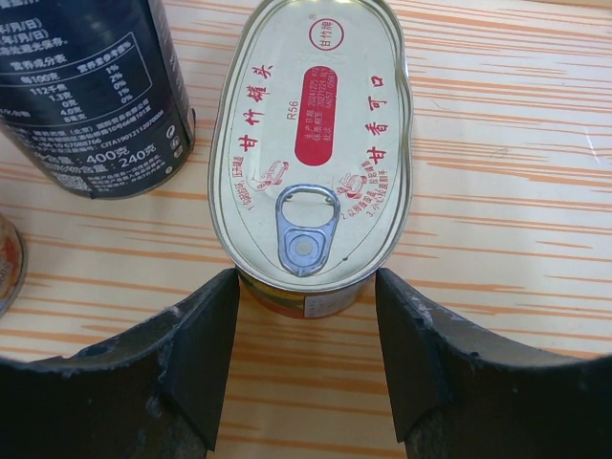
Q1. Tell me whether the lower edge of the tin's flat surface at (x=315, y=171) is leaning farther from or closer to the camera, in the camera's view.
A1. closer

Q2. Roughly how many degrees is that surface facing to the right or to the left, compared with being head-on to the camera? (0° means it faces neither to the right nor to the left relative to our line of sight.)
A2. right by 5 degrees

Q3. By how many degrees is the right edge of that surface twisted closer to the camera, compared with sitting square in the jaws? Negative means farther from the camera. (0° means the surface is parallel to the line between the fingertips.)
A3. -4

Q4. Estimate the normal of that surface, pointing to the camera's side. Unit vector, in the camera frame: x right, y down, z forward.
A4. [0.06, -0.41, -0.91]

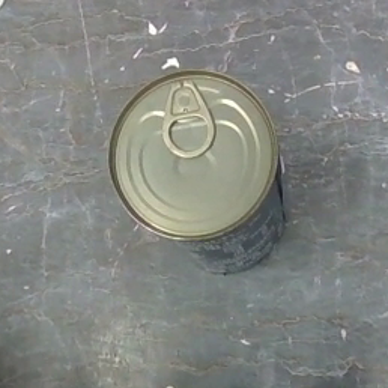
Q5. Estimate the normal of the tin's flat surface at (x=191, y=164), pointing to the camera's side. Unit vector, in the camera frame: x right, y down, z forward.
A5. [-0.18, -0.24, -0.95]

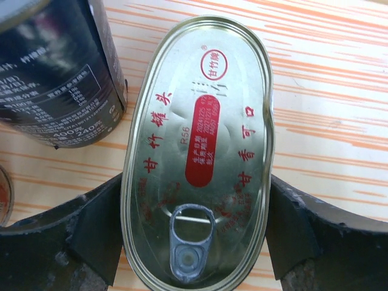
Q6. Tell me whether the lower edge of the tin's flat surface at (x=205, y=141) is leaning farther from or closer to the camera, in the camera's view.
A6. closer

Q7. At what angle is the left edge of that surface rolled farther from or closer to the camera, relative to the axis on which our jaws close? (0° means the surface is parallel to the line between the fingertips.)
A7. closer by 4 degrees

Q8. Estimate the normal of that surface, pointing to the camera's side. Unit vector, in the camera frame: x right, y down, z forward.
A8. [0.05, -0.28, -0.96]

